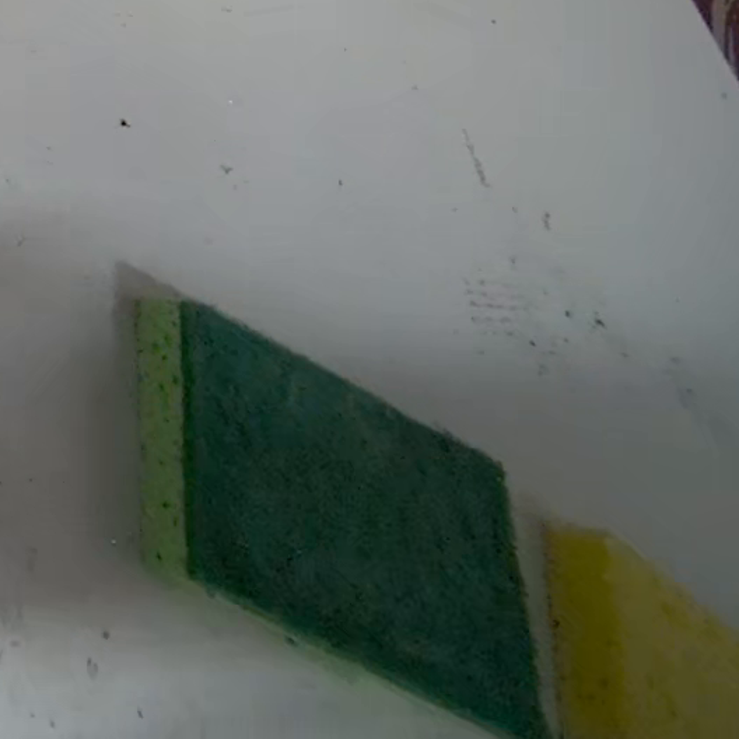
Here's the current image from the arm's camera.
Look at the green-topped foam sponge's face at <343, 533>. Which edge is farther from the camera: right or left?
Right
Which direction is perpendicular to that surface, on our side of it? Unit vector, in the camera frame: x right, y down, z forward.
(0.84, -0.13, -0.53)
